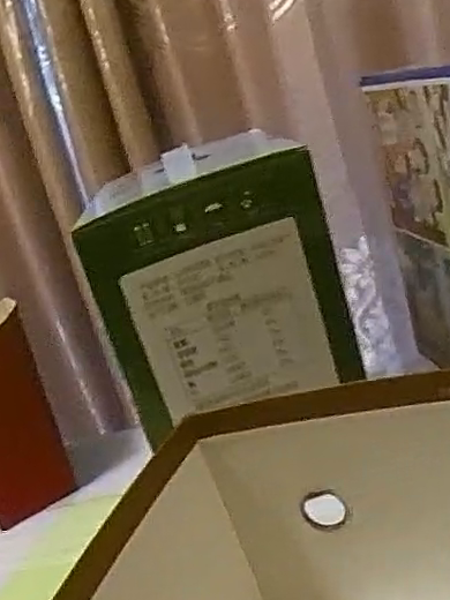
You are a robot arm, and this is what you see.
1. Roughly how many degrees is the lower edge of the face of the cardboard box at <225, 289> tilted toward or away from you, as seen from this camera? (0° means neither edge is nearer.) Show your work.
Normal (right, down, forward): x=0.06, y=0.22, z=-0.97
Result: 12° away from me.
